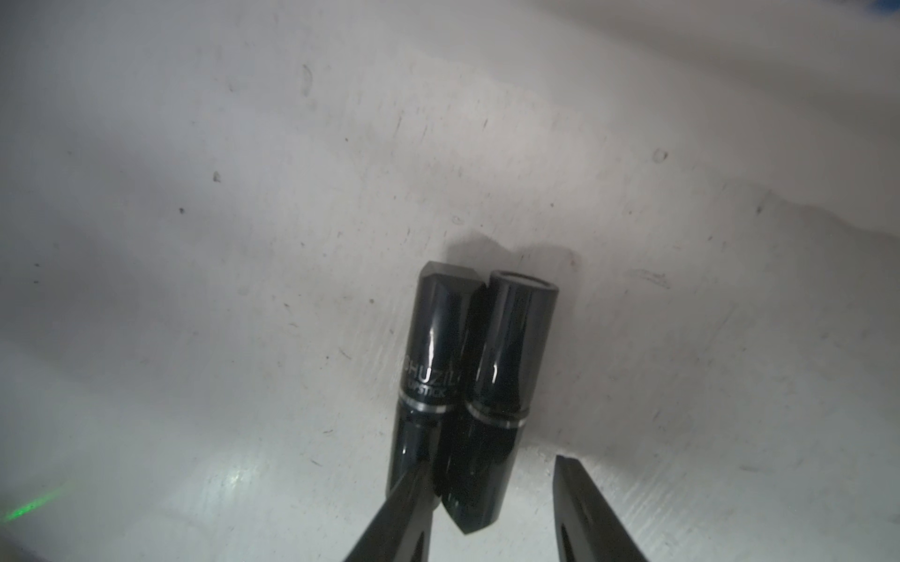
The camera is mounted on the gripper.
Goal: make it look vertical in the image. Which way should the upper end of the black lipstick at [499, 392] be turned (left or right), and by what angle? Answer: turn it left by 15 degrees
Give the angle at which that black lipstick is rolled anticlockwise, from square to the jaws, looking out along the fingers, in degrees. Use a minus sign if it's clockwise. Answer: -15
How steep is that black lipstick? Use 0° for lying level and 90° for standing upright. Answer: 3 degrees
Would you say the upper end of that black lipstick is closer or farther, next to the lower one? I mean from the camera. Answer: closer
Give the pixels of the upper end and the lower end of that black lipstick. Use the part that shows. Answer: [531, 276] and [462, 531]
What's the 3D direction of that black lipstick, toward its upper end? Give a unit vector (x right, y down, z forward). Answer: [0.24, -0.96, -0.15]
